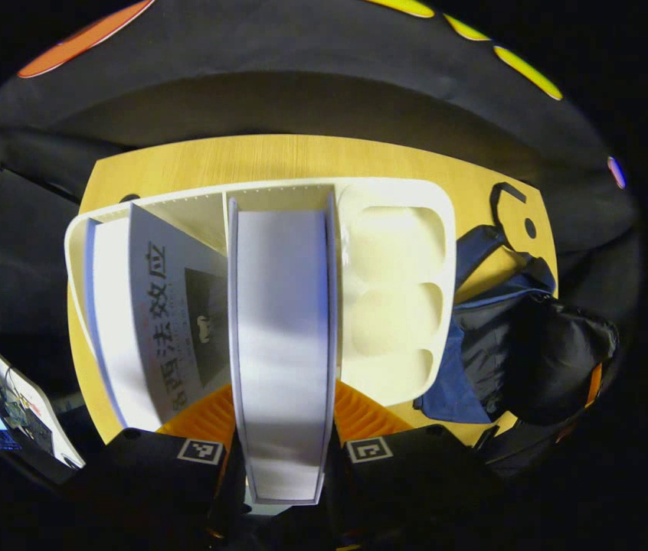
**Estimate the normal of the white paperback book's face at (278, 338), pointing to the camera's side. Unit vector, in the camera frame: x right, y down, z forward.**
(0.17, -0.11, -0.98)

